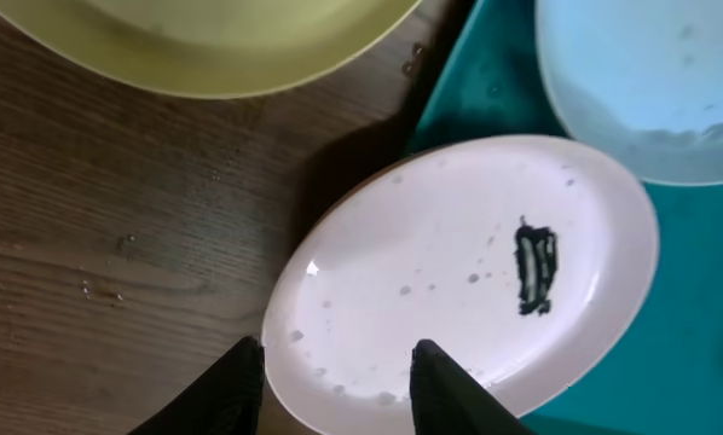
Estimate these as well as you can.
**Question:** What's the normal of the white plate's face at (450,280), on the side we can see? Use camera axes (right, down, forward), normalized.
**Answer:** (0.19, 0.47, -0.86)

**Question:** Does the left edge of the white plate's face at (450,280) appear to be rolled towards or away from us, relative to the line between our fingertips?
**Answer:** Towards

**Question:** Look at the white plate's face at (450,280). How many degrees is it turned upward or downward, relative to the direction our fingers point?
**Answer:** 2 degrees down

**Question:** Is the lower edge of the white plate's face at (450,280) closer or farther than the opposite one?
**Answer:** Farther

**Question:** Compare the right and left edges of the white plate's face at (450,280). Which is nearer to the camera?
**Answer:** Left

